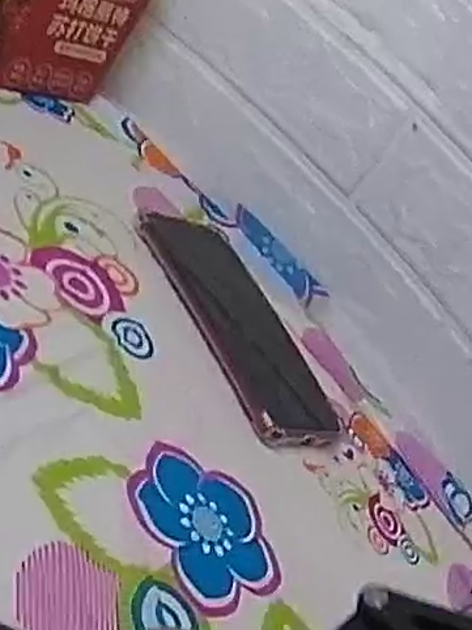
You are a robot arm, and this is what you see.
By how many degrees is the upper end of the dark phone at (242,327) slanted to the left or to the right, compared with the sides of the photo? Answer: 31° to the left
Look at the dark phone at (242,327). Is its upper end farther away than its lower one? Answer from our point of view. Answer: Yep
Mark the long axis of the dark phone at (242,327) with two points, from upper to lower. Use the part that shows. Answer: (161,202) and (314,456)
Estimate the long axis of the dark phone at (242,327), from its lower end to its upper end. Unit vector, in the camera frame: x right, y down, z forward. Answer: x=-0.49, y=-0.73, z=0.48
